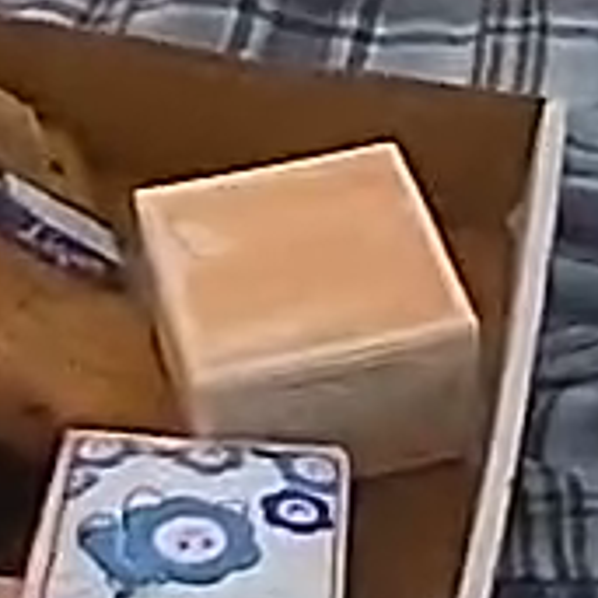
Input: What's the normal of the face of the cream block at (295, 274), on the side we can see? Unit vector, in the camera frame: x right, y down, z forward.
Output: [-0.02, -0.64, -0.77]
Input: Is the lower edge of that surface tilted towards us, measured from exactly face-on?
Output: yes
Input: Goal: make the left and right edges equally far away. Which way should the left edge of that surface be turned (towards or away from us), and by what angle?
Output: turn it towards us by 2°
